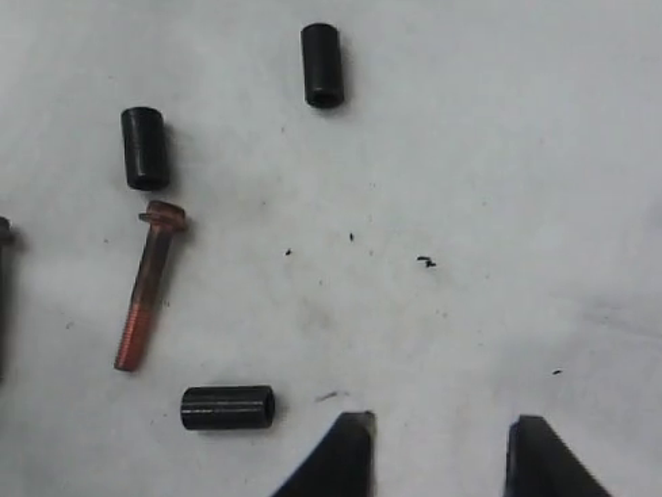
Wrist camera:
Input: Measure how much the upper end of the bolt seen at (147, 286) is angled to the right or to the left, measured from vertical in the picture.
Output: 14 degrees to the right
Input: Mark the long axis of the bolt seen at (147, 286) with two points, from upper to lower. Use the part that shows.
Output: (168, 204) and (126, 371)
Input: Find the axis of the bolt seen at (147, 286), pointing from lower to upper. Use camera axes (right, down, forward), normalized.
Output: (0.21, -0.97, 0.15)
